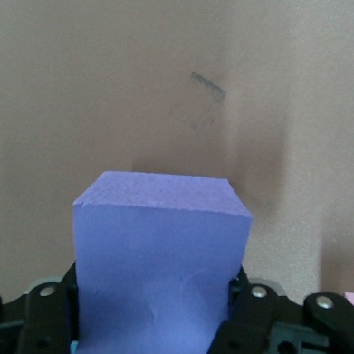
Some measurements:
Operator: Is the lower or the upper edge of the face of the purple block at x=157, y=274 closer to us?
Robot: Upper.
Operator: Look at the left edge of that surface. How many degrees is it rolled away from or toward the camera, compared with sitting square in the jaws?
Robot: Toward by 1°.
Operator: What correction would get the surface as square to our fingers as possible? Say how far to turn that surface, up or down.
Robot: Turn it up by 7°.
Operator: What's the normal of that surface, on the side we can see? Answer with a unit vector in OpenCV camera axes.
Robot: [0.01, 0.31, -0.95]
